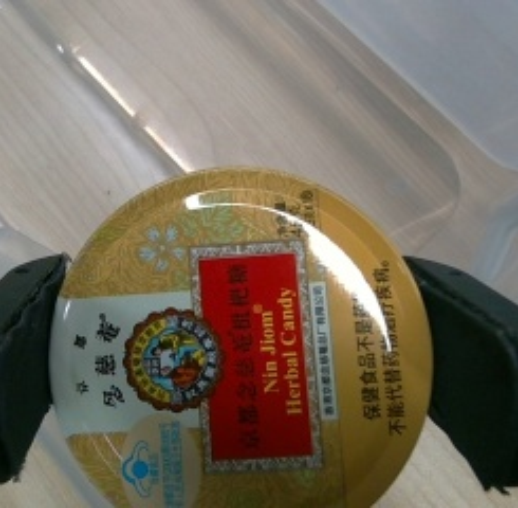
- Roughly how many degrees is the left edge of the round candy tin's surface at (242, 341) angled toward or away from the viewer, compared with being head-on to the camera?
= 4° toward the viewer
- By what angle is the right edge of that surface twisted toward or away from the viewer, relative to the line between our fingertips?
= 2° toward the viewer
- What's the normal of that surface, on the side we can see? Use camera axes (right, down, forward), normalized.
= x=0.11, y=-0.12, z=-0.99
